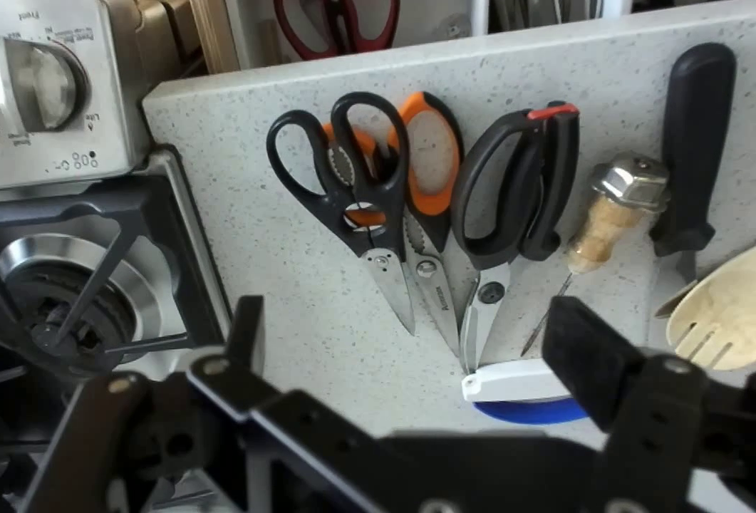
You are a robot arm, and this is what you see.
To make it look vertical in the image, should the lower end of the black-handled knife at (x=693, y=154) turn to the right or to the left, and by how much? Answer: turn it 5° to the right
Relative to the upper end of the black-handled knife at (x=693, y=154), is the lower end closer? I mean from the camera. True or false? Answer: false
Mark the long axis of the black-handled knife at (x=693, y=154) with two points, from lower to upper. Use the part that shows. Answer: (x=683, y=258) and (x=704, y=43)
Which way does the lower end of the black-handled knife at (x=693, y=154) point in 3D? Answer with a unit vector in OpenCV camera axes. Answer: (0.24, 0.79, 0.57)
